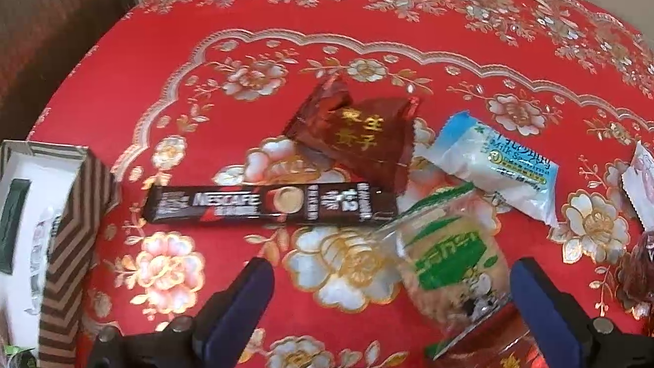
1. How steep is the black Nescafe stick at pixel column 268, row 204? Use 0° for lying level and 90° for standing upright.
2 degrees
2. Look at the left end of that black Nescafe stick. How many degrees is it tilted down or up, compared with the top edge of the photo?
0 degrees
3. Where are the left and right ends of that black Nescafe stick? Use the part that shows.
column 141, row 201 and column 397, row 203
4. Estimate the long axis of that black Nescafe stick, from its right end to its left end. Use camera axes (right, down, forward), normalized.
[-1.00, 0.01, 0.05]
